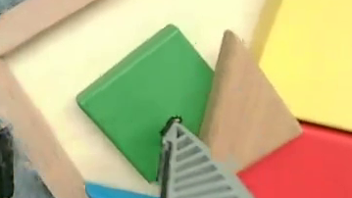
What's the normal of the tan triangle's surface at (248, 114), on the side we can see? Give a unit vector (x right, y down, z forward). [0.27, 0.25, -0.93]
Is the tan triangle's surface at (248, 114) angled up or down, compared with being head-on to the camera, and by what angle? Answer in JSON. {"direction": "down", "degrees": 18}
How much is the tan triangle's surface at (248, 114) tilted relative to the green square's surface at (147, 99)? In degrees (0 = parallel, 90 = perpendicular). 2 deg.
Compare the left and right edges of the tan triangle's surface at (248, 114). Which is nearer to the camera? Left.
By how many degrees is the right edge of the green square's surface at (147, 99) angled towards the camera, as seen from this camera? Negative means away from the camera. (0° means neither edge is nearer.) -11
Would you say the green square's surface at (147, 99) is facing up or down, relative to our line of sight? Down.
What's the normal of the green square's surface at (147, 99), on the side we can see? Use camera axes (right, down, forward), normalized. [0.24, 0.27, -0.93]
